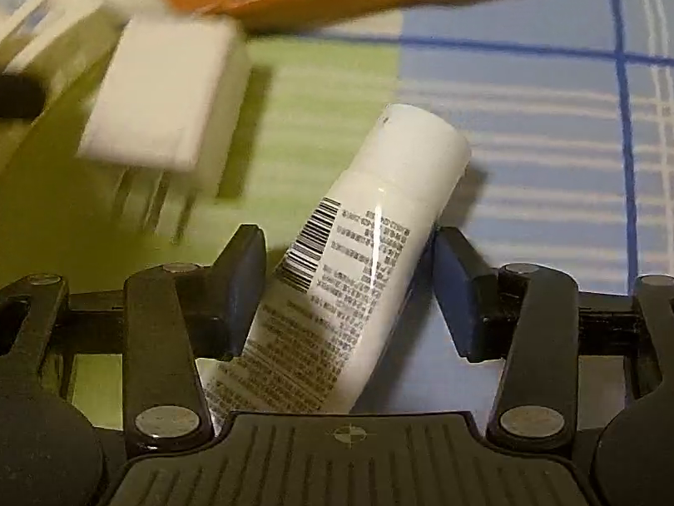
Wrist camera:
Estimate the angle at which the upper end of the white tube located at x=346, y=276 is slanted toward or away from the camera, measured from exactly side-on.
10 degrees away from the camera.
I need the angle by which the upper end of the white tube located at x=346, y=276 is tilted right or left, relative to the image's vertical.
27 degrees right.
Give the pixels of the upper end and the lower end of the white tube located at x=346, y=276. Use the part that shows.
x=427, y=111 and x=261, y=437
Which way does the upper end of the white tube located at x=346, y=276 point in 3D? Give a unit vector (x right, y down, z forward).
x=0.45, y=-0.88, z=0.18
